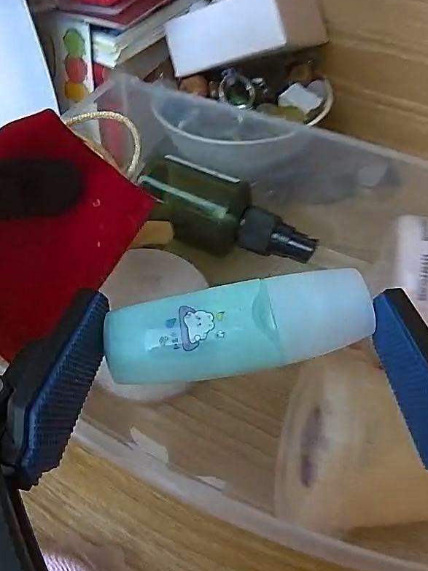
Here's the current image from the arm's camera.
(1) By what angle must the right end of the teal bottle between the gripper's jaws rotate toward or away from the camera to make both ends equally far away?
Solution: turn it 5 degrees toward the camera
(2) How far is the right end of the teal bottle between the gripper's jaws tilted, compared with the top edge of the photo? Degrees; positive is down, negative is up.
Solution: -12
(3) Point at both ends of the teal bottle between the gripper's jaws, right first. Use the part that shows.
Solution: (372, 296) and (102, 354)
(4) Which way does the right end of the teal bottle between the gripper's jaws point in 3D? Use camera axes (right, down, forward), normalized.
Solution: (0.98, -0.20, 0.04)
